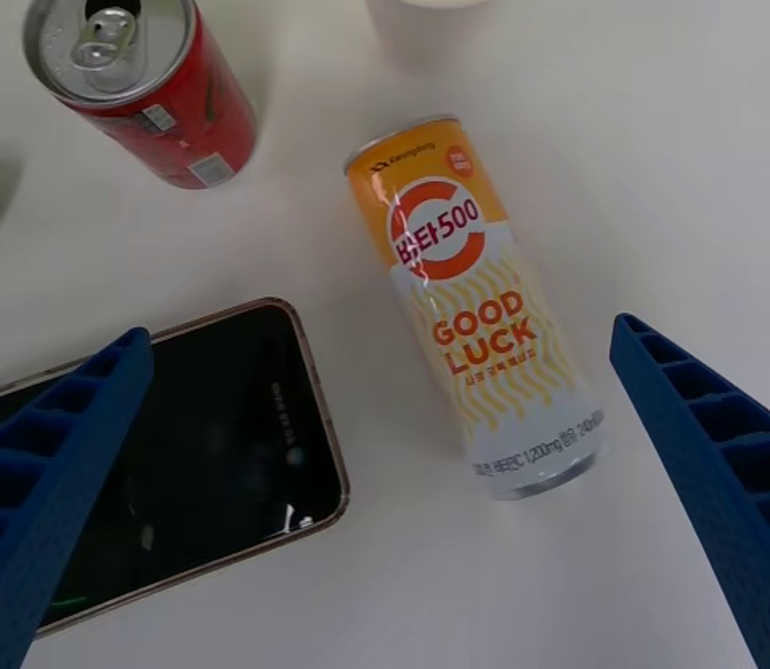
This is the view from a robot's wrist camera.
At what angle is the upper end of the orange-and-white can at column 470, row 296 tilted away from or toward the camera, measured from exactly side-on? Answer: Away by 1°
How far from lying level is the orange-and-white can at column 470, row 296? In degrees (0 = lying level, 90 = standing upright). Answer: 0°
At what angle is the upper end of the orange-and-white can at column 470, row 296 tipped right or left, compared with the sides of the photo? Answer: Left by 26°
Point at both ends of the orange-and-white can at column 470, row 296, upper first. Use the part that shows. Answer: column 391, row 133 and column 562, row 482
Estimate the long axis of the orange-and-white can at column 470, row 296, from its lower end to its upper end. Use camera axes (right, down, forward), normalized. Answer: x=-0.42, y=-0.91, z=0.02
